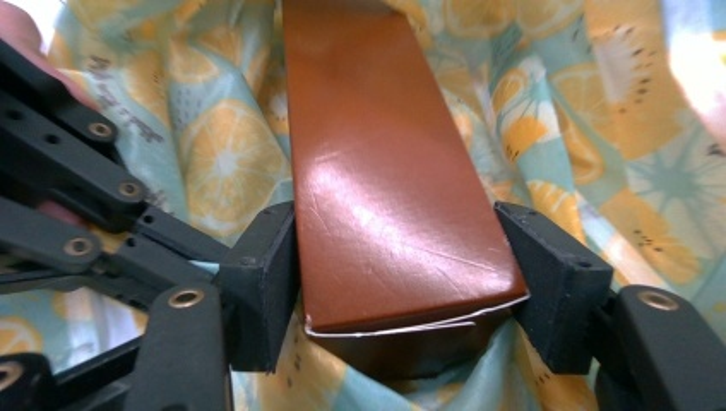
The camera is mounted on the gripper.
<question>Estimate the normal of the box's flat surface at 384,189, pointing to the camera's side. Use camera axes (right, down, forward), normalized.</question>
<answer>[-0.02, -0.55, -0.83]</answer>
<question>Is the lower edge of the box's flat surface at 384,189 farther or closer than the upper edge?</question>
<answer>closer</answer>
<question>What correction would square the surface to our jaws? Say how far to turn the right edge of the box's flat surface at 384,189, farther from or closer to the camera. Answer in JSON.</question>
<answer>{"turn": "farther", "degrees": 2}</answer>
